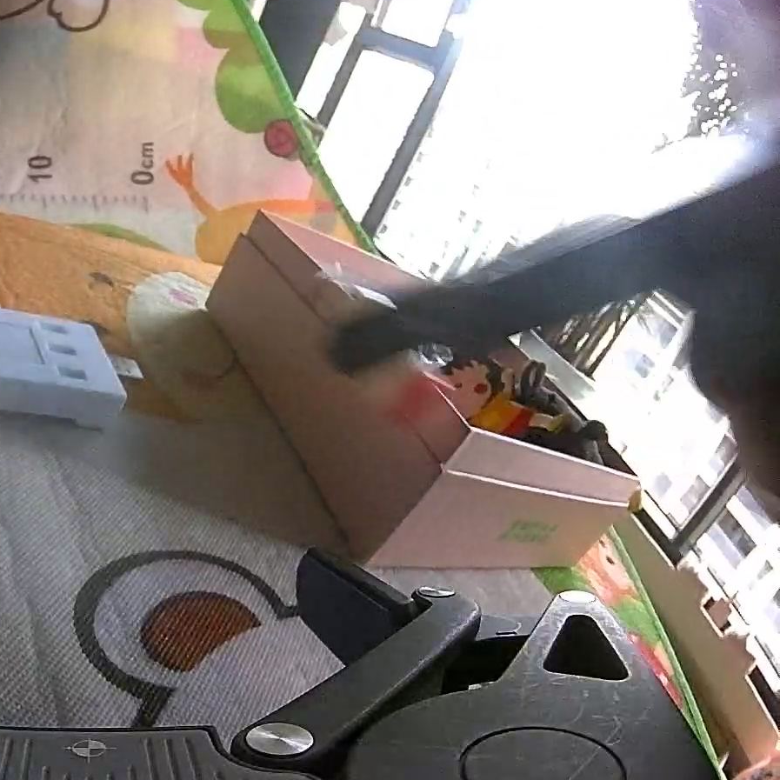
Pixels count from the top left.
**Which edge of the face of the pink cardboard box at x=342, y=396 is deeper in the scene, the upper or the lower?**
The upper edge.

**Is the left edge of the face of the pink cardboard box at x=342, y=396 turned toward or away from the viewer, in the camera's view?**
Away from the viewer.

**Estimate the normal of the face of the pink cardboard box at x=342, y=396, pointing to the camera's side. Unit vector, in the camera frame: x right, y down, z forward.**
x=-0.66, y=-0.19, z=-0.73

